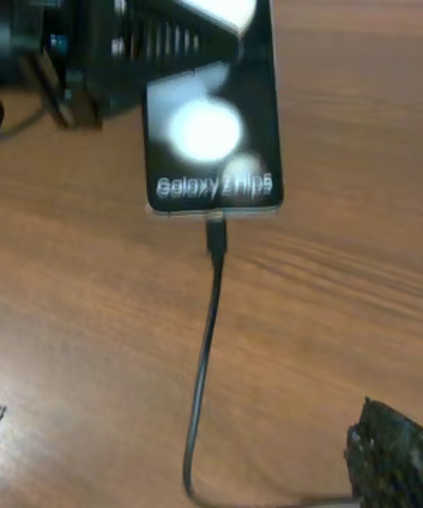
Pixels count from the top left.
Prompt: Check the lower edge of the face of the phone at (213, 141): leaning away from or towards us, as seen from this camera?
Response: towards

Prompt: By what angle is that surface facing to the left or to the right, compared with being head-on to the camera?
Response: 6 deg right

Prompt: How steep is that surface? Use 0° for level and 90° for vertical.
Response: 23 deg

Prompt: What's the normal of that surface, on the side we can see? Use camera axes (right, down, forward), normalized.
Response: (0.09, -0.14, -0.99)

